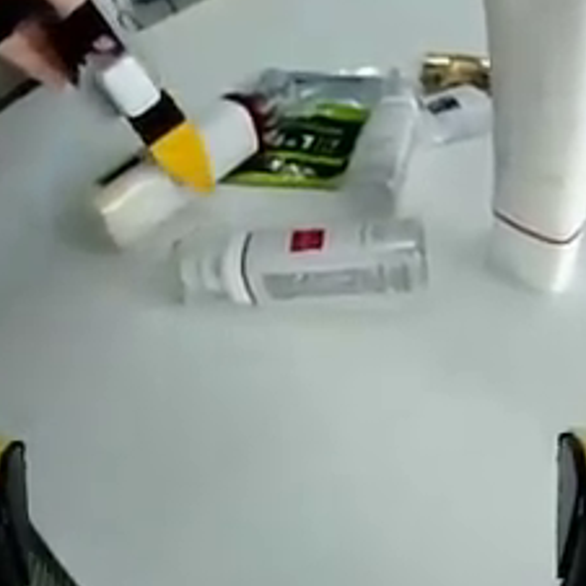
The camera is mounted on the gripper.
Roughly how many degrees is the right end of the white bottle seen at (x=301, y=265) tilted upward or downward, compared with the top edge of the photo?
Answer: up by 4 degrees
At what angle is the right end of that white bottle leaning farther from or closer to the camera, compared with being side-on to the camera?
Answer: closer by 14 degrees
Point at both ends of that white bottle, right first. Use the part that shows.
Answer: (x=425, y=256) and (x=176, y=271)
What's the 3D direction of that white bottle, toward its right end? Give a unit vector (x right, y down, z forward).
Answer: x=0.97, y=-0.05, z=-0.25
